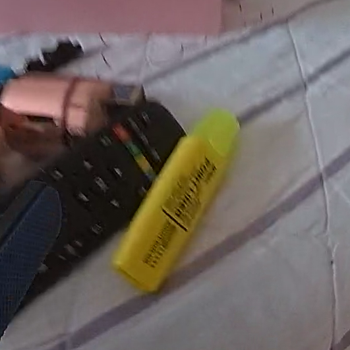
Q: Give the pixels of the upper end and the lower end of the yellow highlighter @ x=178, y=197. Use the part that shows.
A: x=226, y=111 and x=130, y=283
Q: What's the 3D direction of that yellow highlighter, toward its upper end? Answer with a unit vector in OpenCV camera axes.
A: x=0.43, y=-0.73, z=0.54
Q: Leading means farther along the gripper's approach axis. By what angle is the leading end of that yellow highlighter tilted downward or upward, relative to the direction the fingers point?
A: Up by 22°.
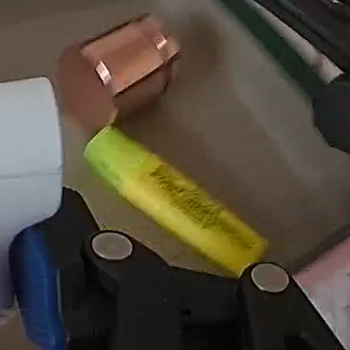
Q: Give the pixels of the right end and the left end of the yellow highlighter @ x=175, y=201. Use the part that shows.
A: x=256, y=263 and x=91, y=138
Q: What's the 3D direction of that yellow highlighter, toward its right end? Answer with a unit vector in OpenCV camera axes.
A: x=0.81, y=0.59, z=-0.06
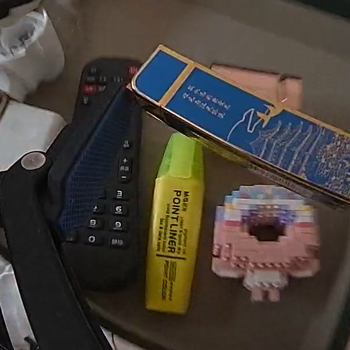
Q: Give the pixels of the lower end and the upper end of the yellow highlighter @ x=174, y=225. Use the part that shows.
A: x=166, y=313 and x=185, y=134
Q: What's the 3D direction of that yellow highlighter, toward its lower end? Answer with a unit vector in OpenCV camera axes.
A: x=-0.14, y=0.96, z=-0.26
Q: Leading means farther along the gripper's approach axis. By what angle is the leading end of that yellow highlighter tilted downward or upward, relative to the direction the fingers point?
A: Up by 30°.
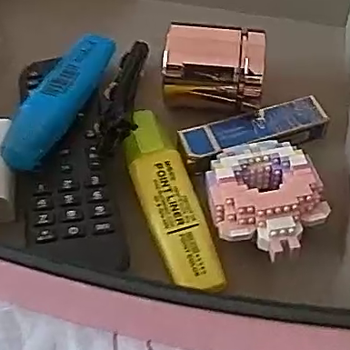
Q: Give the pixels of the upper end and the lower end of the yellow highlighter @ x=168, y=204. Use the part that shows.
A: x=134, y=110 and x=204, y=296
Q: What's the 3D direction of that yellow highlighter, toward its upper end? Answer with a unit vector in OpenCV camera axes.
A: x=-0.32, y=-0.81, z=0.49
